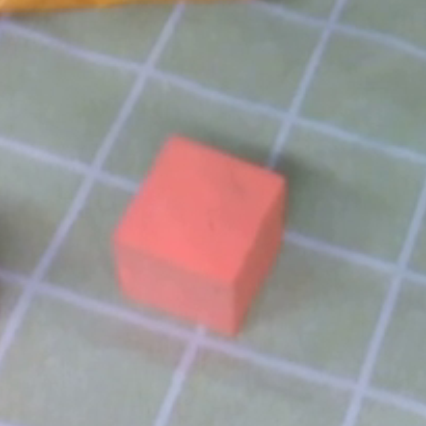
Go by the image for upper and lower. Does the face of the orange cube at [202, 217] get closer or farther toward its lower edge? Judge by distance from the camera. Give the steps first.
Normal (right, down, forward): (-0.02, -0.45, -0.89)
Result: closer
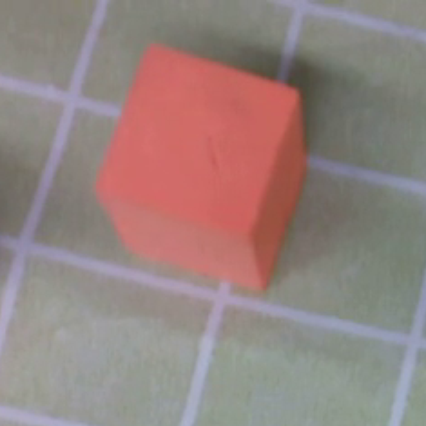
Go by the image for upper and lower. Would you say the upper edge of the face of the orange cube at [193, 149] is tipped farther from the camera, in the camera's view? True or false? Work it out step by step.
Normal (right, down, forward): (-0.12, -0.37, -0.92)
Result: true
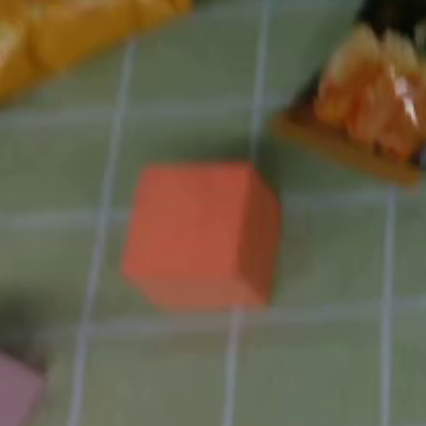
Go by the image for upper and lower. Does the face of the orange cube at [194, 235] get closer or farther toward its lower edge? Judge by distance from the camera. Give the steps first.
Normal (right, down, forward): (-0.30, -0.35, -0.89)
Result: closer
